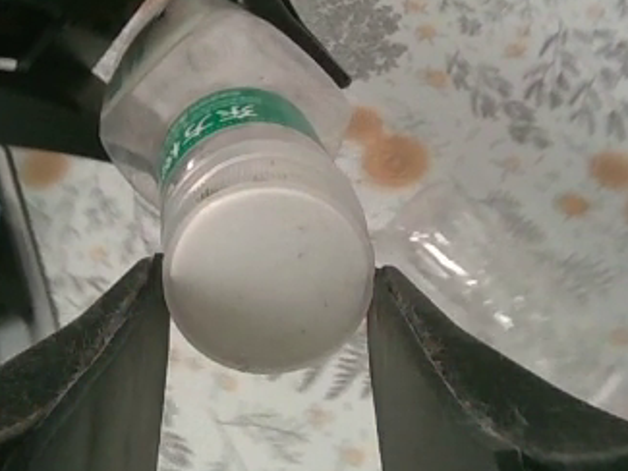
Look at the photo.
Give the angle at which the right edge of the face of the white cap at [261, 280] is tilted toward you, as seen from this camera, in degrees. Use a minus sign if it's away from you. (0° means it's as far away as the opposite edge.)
-1
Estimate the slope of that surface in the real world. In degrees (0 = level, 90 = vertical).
52 deg
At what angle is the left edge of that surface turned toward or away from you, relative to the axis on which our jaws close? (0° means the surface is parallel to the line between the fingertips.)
3 deg toward
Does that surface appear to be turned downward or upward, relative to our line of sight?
Down
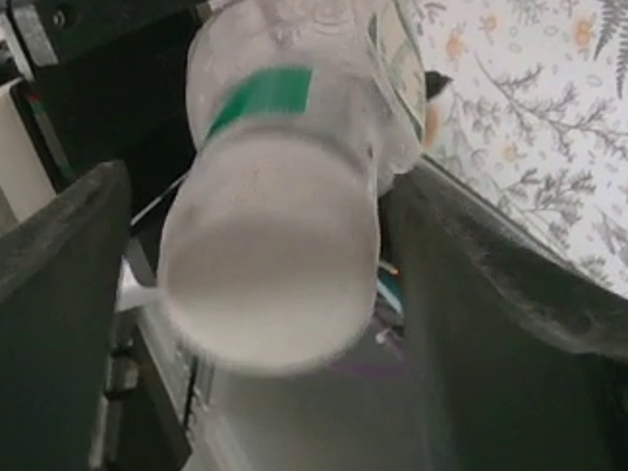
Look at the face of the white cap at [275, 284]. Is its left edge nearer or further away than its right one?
Further away
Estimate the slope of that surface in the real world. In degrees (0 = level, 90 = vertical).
56 deg
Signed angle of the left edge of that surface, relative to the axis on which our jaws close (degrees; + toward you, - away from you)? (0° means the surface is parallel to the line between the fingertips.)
-9
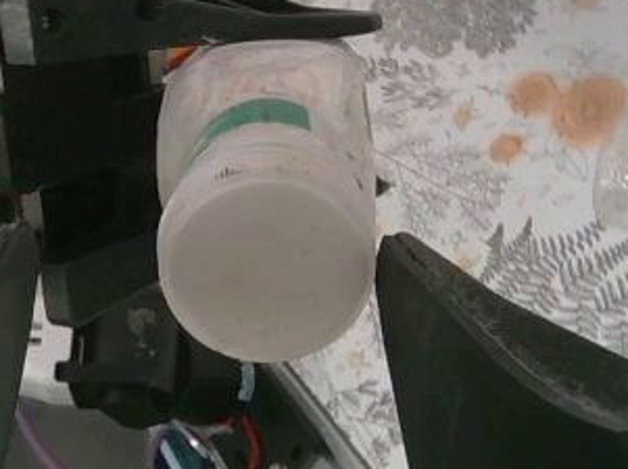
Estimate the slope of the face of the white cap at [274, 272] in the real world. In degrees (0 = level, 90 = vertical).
60 deg
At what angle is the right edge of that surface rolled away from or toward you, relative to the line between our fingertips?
5 deg toward
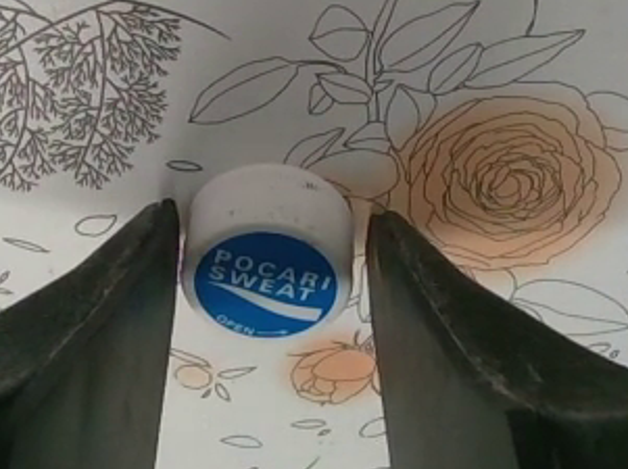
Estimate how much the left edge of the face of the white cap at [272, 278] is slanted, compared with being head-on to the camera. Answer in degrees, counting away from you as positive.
3
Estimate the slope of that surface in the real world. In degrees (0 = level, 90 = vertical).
2 deg
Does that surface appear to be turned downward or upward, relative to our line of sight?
Down
